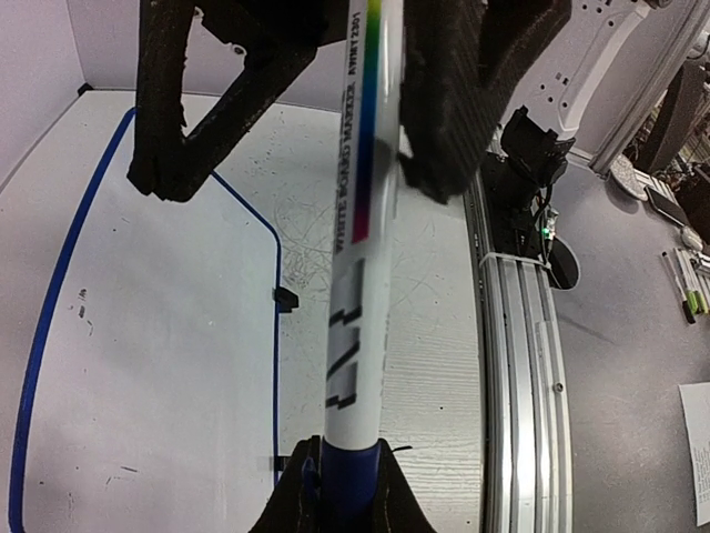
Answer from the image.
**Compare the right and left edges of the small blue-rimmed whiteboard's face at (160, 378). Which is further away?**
right

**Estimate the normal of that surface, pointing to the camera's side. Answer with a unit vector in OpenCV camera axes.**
[0.92, -0.27, -0.30]

